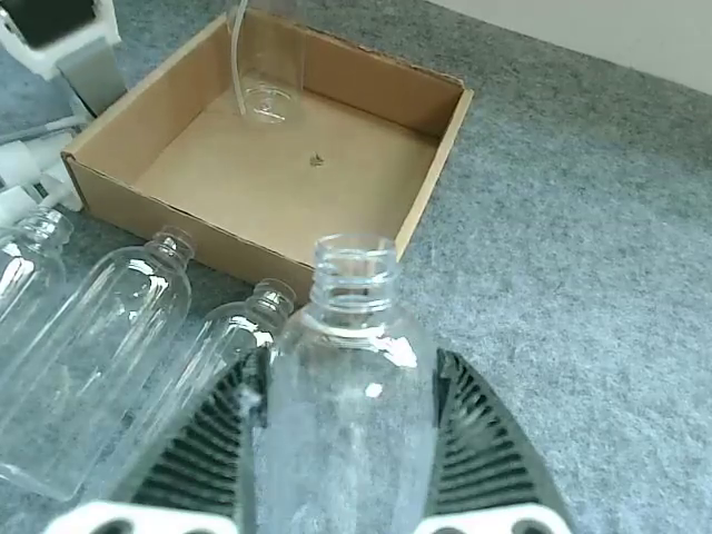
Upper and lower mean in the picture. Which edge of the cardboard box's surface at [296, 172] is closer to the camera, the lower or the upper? lower
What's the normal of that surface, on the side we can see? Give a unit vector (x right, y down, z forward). (0.14, -0.56, -0.82)
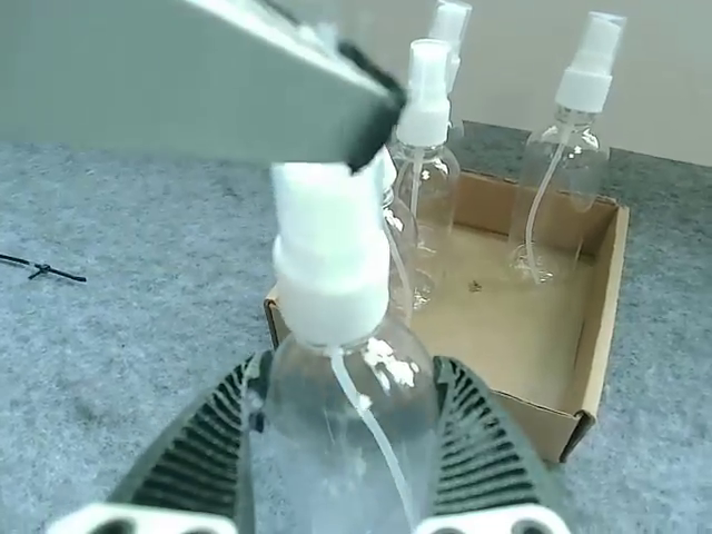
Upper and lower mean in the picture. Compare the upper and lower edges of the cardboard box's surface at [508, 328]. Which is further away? upper
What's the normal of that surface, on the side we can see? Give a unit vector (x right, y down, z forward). (-0.05, -0.74, -0.67)
